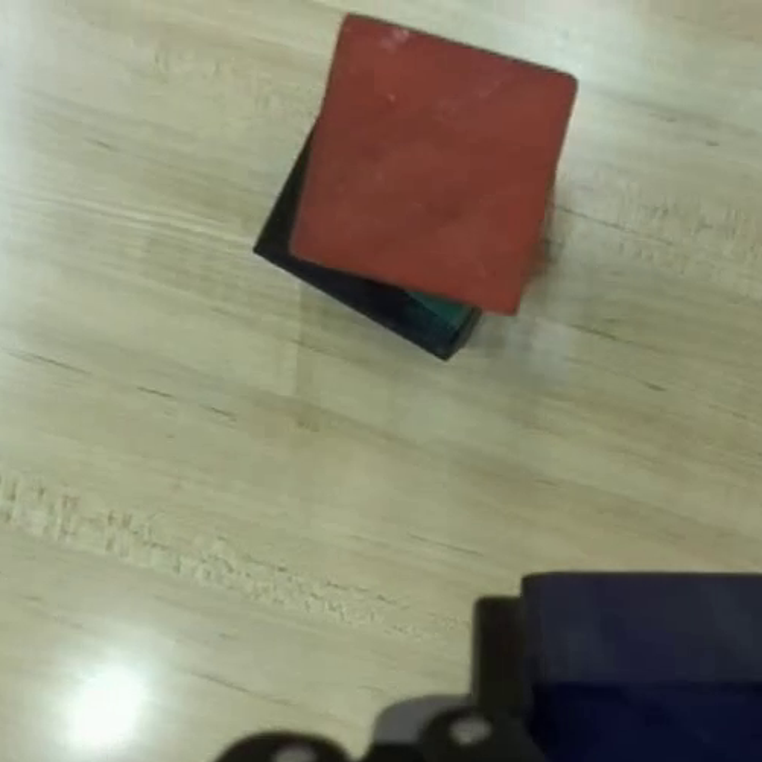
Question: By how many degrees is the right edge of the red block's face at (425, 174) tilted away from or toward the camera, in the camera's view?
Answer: 6 degrees toward.

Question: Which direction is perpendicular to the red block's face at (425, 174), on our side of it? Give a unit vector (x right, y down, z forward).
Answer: (-0.15, 0.05, -0.99)

